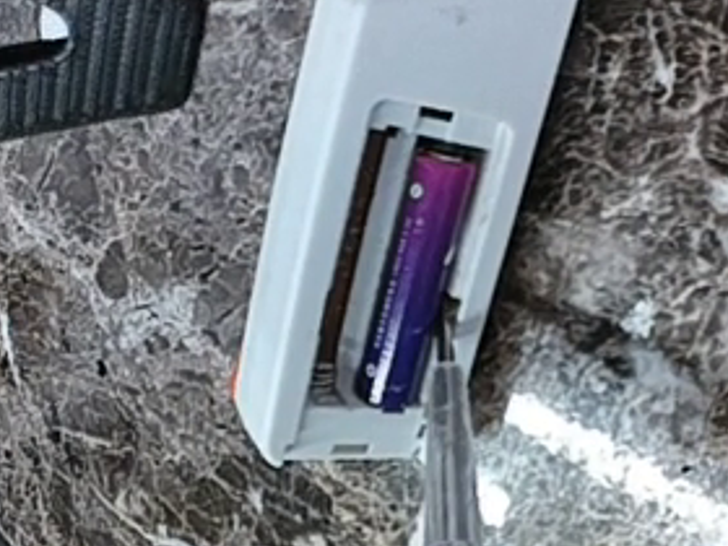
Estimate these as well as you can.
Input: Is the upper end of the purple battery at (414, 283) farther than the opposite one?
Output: No
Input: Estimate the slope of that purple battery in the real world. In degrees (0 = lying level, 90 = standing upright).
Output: 1 deg
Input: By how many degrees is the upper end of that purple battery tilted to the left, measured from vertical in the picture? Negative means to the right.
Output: -15
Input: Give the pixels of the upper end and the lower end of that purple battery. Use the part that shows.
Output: (449, 157) and (380, 410)
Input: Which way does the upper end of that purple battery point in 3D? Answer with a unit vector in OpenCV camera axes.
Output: (0.23, -0.93, -0.30)
